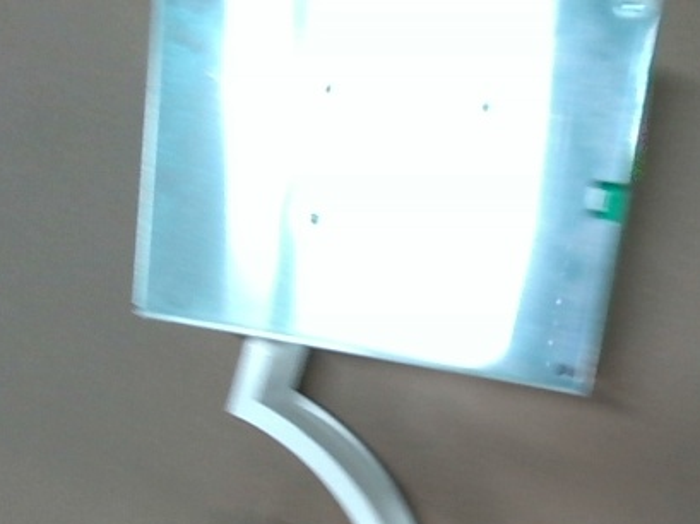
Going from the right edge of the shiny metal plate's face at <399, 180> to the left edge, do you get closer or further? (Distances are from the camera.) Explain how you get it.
Normal (right, down, forward): x=-0.35, y=-0.06, z=-0.93
Result: Further
